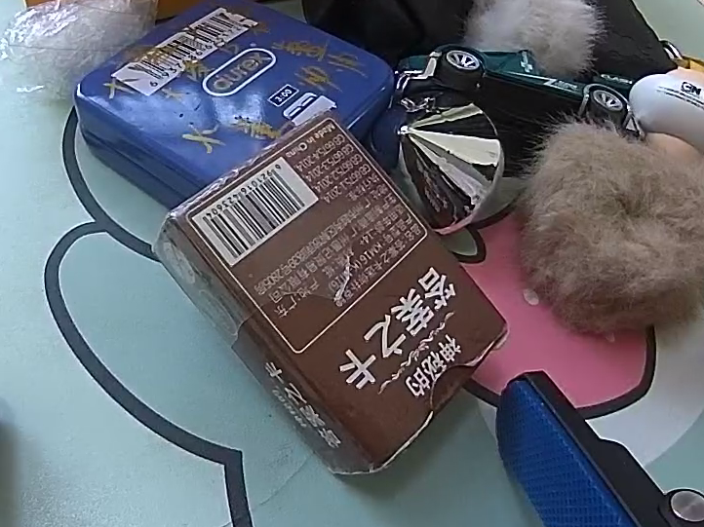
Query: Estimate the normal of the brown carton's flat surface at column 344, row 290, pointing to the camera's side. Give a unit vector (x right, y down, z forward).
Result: [0.42, -0.24, -0.88]
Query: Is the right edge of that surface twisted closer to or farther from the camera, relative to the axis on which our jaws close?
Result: Farther
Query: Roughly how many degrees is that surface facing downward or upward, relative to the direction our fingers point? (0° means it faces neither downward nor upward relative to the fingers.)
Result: 35 deg up
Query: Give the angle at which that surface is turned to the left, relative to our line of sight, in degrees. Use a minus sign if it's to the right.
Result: -25
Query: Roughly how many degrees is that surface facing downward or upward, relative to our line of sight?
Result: 13 deg up
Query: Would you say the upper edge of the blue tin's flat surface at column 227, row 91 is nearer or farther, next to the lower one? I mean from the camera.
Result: Farther
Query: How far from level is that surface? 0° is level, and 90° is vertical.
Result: 2 deg
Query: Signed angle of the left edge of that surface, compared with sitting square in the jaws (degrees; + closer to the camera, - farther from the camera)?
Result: -3
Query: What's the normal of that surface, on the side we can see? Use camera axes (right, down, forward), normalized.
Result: [0.12, -0.54, -0.84]
